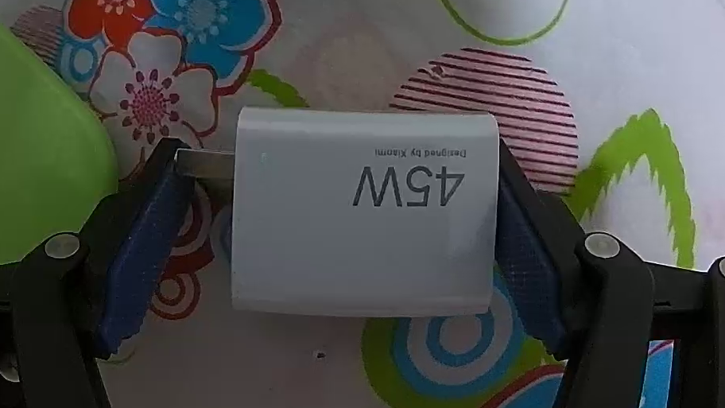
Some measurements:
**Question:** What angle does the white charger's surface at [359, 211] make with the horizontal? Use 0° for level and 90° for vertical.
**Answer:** 3 degrees

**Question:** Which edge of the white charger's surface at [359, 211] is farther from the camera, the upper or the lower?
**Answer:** the lower edge

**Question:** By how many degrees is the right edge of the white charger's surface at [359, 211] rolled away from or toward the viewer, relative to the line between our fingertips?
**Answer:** toward the viewer by 3 degrees

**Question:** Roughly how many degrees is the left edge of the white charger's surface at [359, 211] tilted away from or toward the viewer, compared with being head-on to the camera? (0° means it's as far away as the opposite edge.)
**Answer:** 0 degrees

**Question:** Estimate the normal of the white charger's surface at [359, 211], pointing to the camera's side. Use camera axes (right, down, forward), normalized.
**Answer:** [0.01, 0.13, -0.99]

